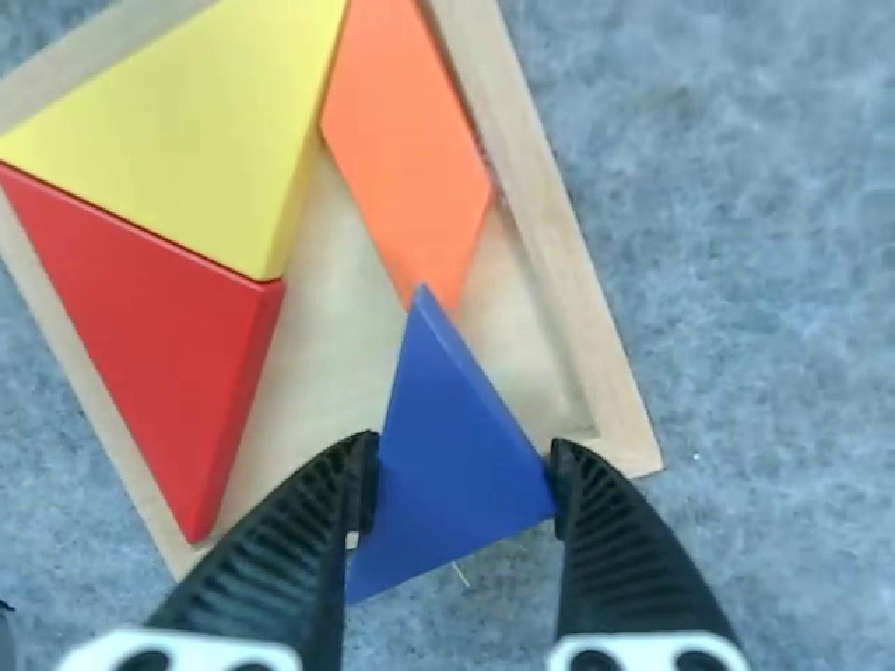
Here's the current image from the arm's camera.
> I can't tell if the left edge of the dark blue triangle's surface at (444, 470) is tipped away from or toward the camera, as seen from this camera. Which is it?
away
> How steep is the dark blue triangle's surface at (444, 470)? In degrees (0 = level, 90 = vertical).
2°
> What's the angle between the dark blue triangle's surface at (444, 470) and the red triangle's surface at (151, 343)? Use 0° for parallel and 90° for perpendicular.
1°
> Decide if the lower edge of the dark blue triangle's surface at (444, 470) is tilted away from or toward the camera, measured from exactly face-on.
away
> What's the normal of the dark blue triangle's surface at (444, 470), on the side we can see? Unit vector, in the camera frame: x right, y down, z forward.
[-0.24, 0.28, -0.93]
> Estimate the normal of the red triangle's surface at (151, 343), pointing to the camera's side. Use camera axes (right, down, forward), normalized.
[-0.24, 0.27, -0.93]
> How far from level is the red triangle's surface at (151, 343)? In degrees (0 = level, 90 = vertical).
1°
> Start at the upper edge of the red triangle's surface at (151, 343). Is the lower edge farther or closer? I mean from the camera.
farther
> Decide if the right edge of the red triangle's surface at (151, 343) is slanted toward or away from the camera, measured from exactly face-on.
toward
